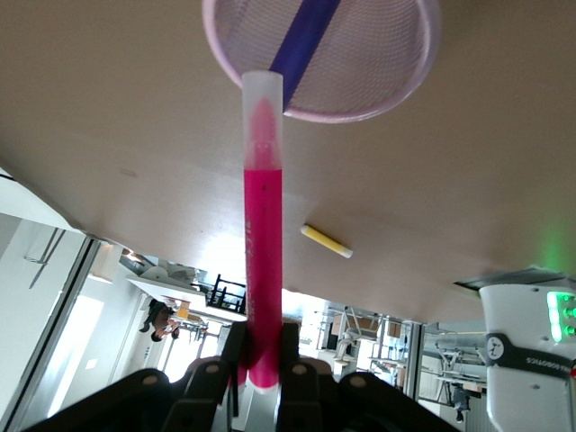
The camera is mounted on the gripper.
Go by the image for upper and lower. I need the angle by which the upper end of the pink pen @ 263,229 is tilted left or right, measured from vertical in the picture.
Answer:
left by 1 degree
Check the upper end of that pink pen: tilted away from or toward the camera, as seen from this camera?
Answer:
toward the camera
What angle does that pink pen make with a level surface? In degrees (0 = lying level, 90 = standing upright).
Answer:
54 degrees
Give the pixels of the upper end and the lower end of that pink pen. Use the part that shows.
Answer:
261,71 and 266,390
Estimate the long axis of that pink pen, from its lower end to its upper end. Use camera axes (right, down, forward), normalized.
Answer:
(0.00, -0.98, -0.21)
